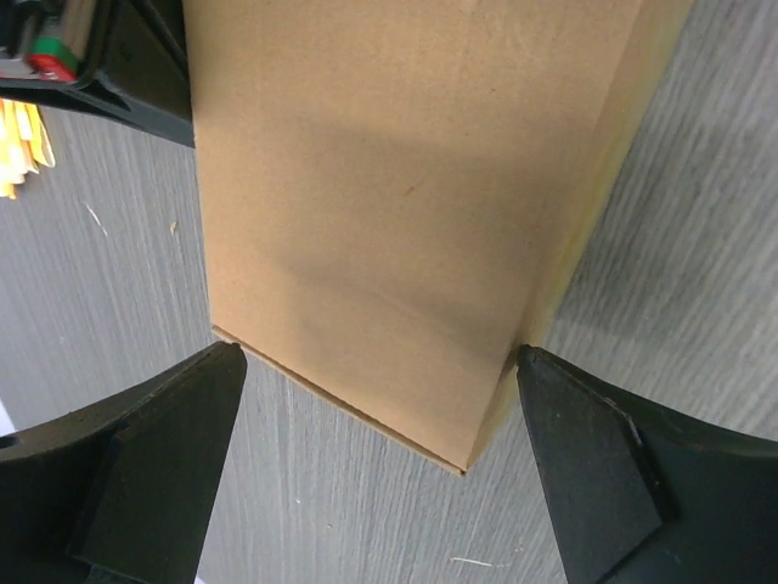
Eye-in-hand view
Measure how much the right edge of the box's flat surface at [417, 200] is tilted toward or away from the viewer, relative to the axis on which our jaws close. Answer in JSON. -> {"direction": "toward", "degrees": 30}
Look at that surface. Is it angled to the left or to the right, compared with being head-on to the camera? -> Left
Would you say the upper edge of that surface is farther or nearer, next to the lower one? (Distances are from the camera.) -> Nearer
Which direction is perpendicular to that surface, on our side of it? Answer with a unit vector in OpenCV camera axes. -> x=-0.49, y=0.43, z=-0.76
